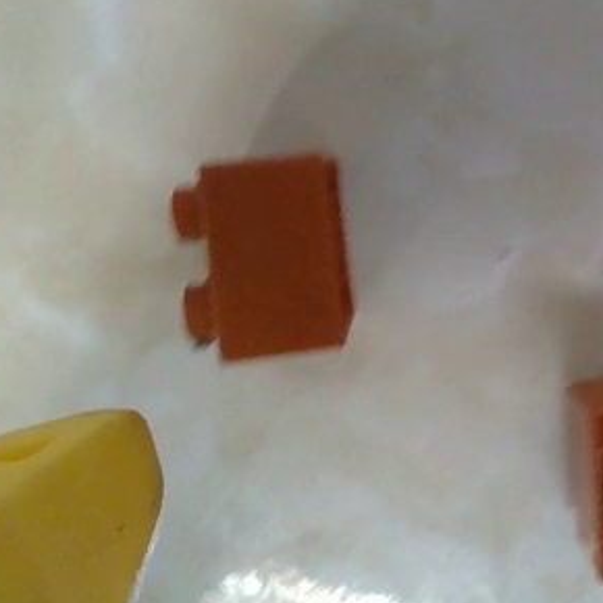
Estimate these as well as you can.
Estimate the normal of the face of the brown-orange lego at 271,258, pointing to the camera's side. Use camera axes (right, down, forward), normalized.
[-0.10, 0.13, -0.99]
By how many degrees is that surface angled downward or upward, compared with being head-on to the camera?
5° down
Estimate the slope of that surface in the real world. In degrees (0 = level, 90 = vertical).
1°
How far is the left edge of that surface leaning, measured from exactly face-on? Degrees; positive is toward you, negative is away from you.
-8
